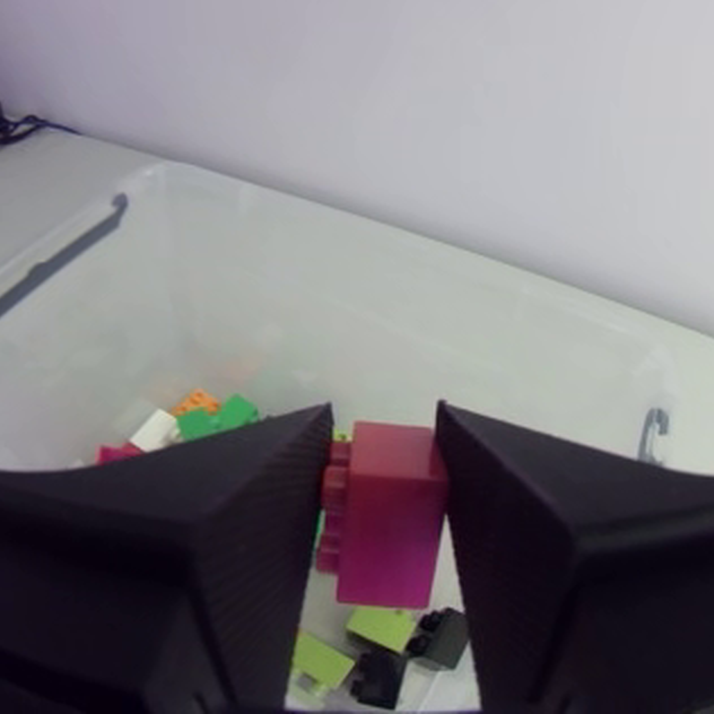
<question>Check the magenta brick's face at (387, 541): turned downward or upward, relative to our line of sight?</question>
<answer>down</answer>
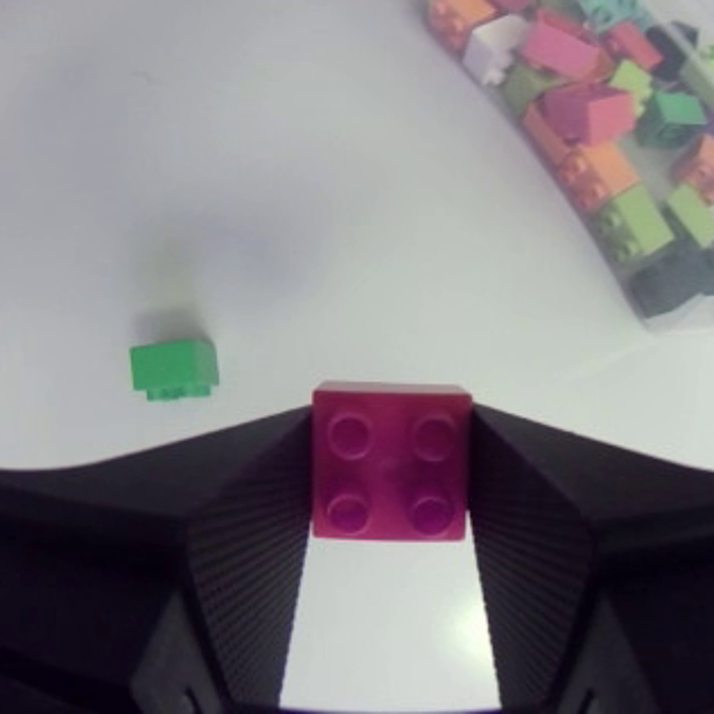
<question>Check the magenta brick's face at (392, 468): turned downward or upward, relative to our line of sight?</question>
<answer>down</answer>
